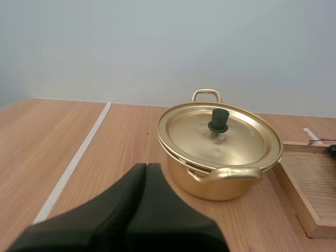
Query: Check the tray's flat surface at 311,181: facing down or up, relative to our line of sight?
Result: Up.
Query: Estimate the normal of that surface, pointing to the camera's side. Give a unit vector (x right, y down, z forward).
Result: x=0.05, y=-0.84, z=-0.53
